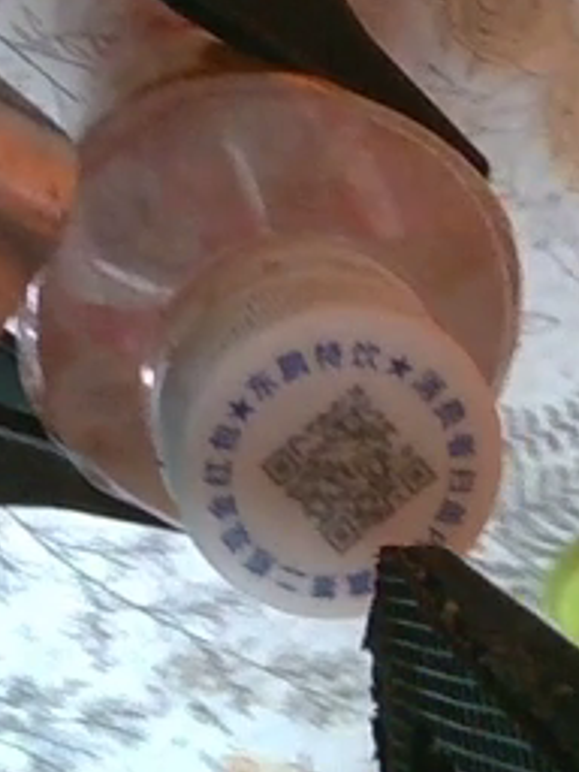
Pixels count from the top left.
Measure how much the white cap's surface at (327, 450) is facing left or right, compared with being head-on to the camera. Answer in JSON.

{"direction": "right", "degrees": 13}

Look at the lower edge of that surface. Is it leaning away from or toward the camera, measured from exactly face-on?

away

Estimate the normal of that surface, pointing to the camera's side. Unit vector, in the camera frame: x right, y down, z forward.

(0.18, 0.31, -0.93)

